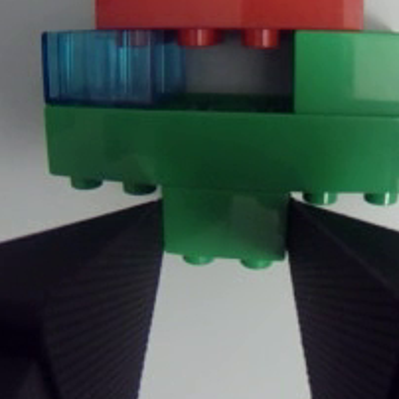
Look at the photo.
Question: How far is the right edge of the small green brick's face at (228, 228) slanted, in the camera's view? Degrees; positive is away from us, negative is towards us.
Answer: -4

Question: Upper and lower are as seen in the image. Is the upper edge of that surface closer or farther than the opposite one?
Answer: closer

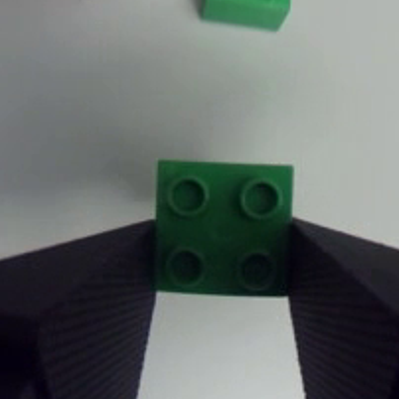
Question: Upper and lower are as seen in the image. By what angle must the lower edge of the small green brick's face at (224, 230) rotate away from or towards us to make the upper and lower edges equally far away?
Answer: turn it towards us by 6°

